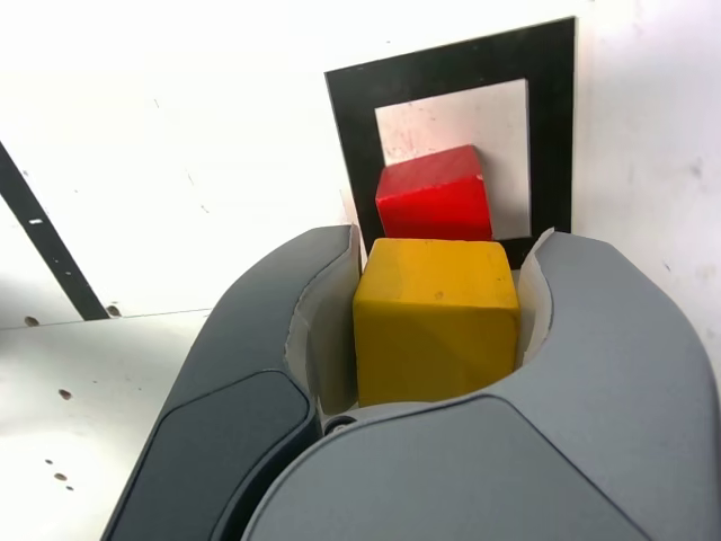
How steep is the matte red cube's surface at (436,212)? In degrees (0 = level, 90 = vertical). 3 deg.
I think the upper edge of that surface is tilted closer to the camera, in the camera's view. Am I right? Yes.
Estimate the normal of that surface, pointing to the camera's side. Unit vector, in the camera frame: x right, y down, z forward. x=-0.16, y=0.48, z=-0.86
